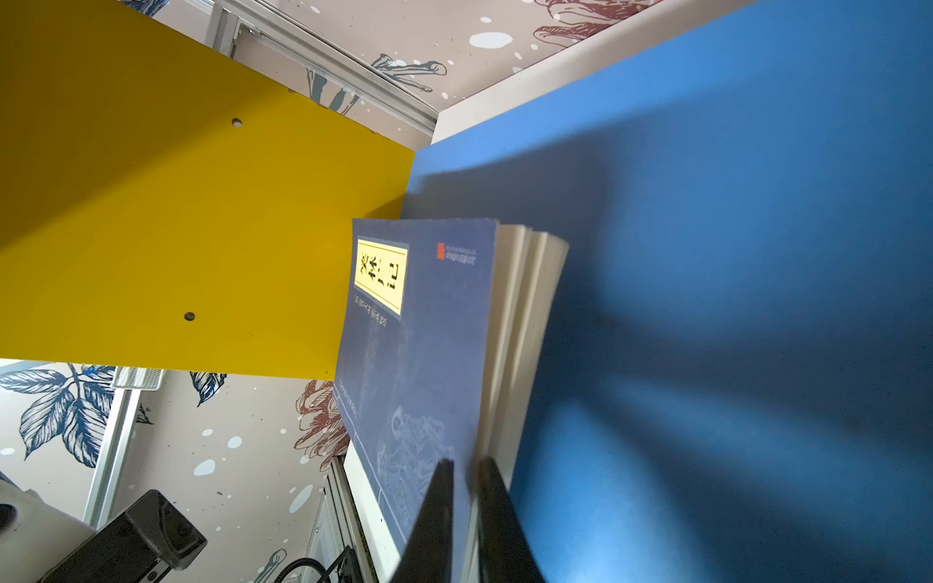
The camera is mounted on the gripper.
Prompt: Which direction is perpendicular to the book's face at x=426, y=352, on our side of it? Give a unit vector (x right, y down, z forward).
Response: x=-0.86, y=-0.08, z=-0.50

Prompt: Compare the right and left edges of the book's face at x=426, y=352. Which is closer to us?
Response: the right edge

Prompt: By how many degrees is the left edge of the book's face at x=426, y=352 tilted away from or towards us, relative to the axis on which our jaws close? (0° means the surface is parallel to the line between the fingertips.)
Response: away from us by 60 degrees

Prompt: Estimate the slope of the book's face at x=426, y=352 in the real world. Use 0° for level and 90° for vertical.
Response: 6 degrees

